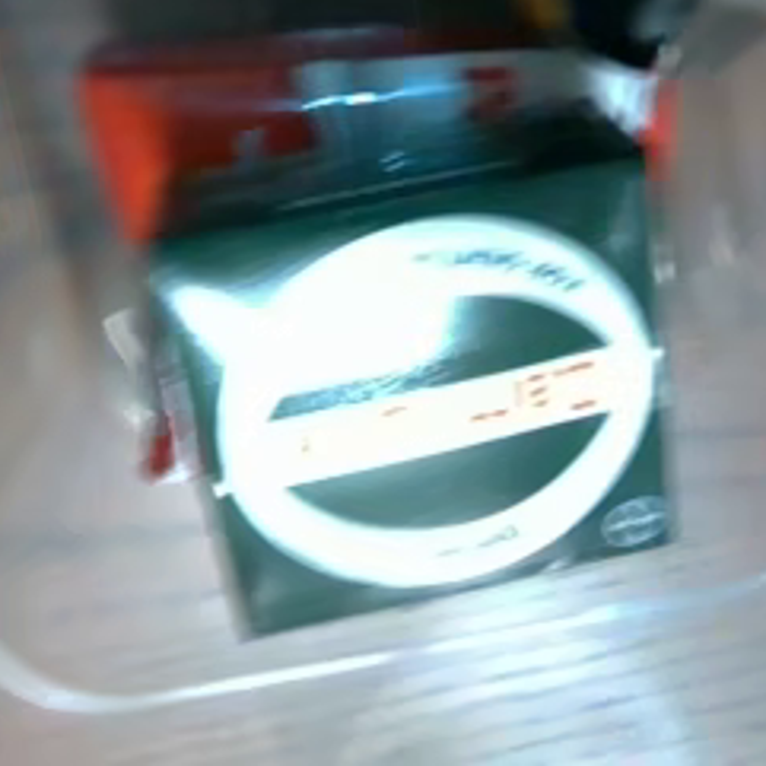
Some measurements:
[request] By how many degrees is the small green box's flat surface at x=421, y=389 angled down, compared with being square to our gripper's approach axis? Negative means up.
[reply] -14
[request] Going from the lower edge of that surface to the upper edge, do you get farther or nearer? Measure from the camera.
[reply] Nearer
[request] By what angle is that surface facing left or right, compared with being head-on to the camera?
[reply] 6 deg right
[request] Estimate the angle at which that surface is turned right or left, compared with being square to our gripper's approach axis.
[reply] 5 deg right
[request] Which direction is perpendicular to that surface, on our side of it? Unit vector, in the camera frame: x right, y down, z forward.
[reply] (0.06, 0.37, -0.93)
